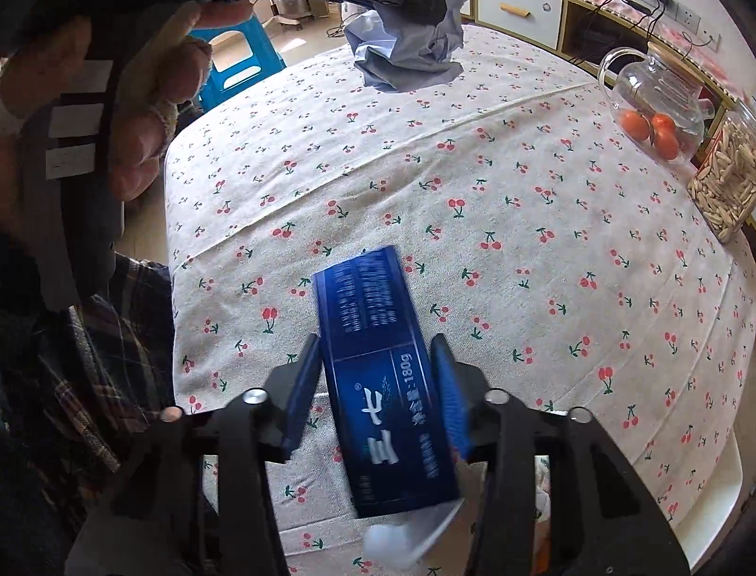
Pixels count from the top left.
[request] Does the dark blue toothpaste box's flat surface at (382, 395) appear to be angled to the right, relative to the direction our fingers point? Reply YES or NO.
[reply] NO
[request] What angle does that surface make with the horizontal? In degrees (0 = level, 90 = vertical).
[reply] 4°
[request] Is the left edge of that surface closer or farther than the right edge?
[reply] Farther
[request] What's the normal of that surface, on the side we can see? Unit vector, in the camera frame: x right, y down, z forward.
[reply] (-0.19, -0.43, -0.88)
